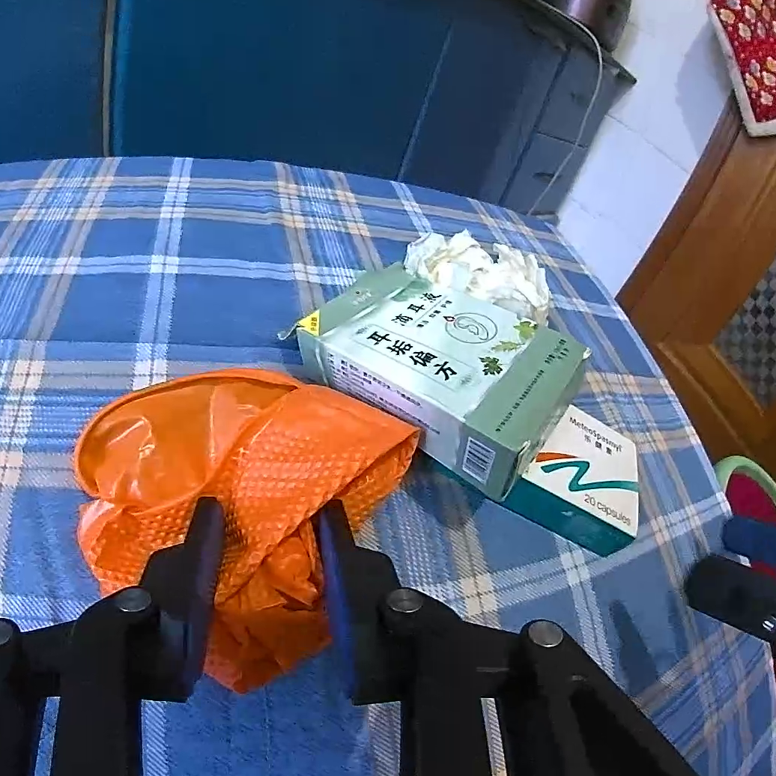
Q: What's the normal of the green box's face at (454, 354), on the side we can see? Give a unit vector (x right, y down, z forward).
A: x=-0.03, y=-0.71, z=-0.71
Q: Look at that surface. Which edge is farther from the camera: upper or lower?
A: Upper.
